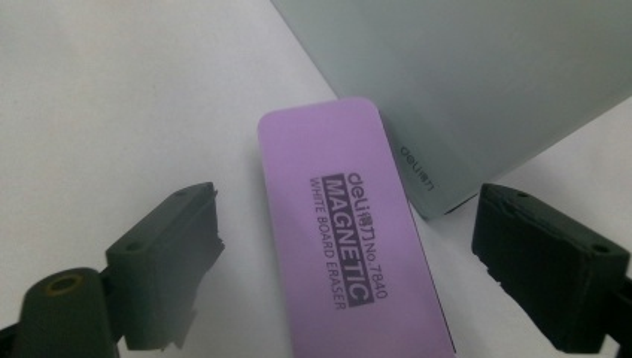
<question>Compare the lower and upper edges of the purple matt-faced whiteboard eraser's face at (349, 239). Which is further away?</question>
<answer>Upper</answer>
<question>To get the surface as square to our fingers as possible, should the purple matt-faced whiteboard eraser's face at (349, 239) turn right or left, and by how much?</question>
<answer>0 degrees</answer>
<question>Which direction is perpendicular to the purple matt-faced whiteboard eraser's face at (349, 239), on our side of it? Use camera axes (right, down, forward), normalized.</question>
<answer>[0.01, -0.36, -0.93]</answer>
